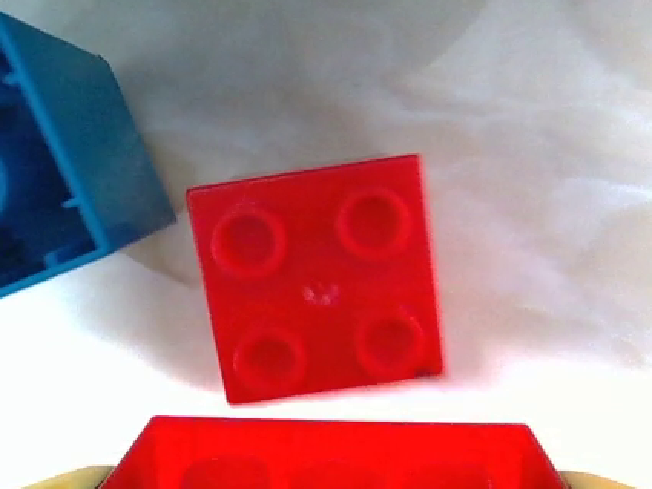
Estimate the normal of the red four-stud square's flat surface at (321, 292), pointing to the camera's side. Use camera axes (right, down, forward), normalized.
[-0.01, 0.11, -0.99]
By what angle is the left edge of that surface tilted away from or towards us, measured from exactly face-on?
away from us by 1°
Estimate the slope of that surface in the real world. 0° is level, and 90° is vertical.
2°
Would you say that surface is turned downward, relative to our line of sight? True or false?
true
